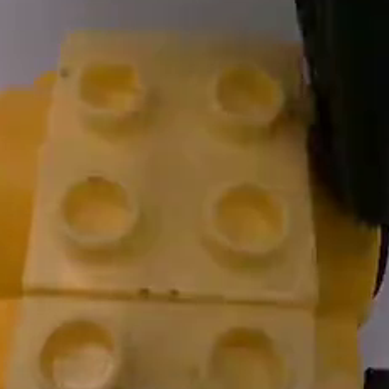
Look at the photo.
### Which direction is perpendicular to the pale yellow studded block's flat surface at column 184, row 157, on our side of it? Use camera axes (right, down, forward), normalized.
x=0.03, y=-0.49, z=-0.87

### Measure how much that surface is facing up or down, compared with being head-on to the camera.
32° up

